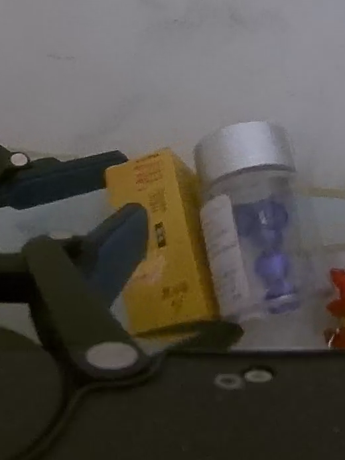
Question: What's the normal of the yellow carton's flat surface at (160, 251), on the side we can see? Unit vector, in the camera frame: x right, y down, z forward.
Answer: (-0.40, -0.26, -0.88)

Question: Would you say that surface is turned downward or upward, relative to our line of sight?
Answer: Up.

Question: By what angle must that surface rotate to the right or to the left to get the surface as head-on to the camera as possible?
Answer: Turn it 26 deg right.

